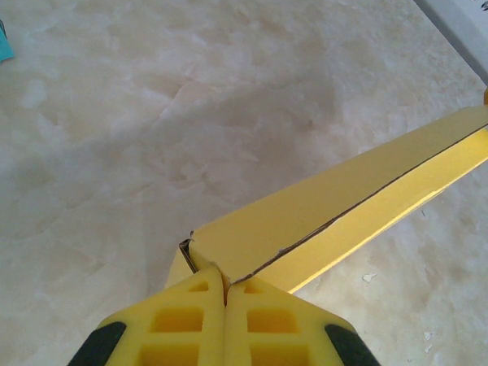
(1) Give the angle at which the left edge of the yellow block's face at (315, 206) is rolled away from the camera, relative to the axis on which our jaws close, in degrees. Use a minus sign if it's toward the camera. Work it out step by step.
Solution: Normal (right, down, forward): [-0.04, -0.88, -0.47]
Line between the fingertips: [1.00, 0.00, 0.06]
Result: 4
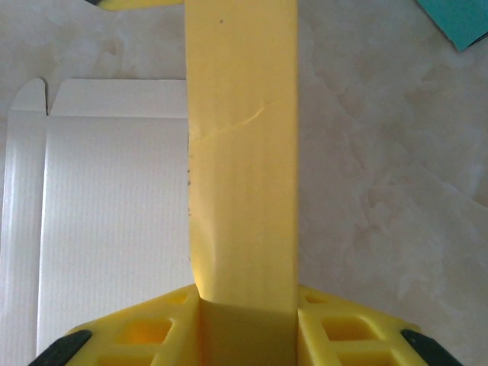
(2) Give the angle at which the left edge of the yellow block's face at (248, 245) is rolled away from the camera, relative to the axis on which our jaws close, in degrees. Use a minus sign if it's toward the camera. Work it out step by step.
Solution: Normal (right, down, forward): [-0.11, -0.02, -0.99]
Line between the fingertips: [1.00, 0.00, 0.00]
Result: 6
